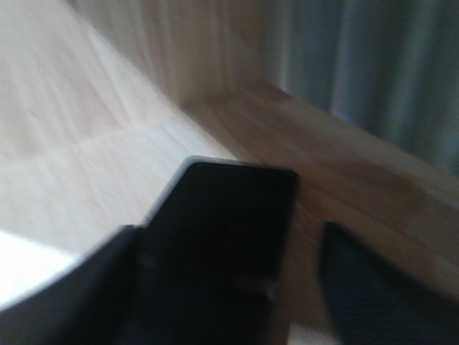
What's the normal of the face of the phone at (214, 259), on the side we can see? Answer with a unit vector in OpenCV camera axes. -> (-0.07, -0.81, -0.59)
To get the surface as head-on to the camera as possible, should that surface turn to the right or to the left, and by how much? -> turn it 7° to the right
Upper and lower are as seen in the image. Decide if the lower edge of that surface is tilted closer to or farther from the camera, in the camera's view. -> closer to the camera
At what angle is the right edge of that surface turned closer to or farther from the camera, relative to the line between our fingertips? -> 5° closer to the camera
